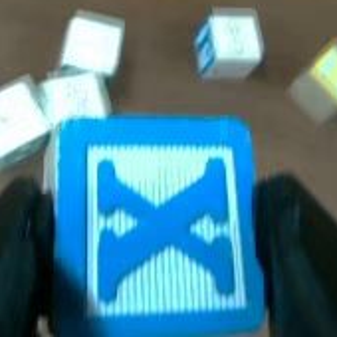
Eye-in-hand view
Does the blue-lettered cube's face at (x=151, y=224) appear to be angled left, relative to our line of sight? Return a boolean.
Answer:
False
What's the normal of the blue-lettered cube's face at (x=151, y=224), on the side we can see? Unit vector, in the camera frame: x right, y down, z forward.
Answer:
(0.23, -0.20, -0.95)
